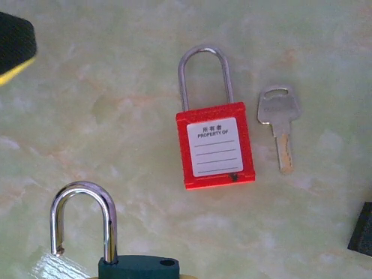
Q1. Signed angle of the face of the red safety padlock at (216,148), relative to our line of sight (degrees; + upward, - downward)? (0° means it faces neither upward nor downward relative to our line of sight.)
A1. 8

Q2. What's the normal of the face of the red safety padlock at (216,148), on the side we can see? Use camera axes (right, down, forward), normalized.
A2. x=-0.06, y=-0.17, z=-0.98

